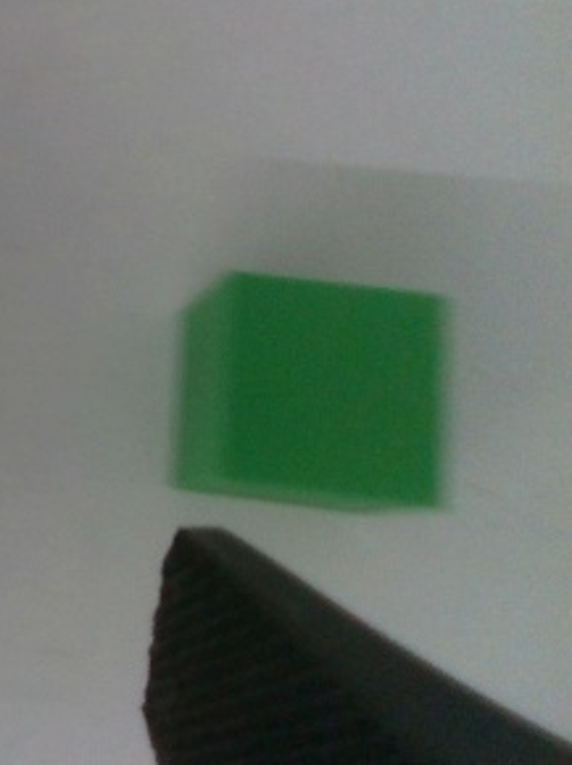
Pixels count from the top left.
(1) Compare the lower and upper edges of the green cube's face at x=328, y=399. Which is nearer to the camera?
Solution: the lower edge
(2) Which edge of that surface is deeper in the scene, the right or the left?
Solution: the right edge
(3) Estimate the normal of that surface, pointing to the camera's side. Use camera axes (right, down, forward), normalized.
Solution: x=0.26, y=-0.16, z=-0.95
